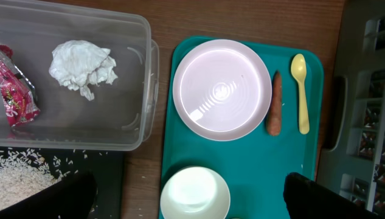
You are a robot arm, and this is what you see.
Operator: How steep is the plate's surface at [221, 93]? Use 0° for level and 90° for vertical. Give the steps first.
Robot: Normal (right, down, forward): (0.12, 0.03, -0.99)
Up: (0.13, 0.01, -0.99)
Result: 1°.
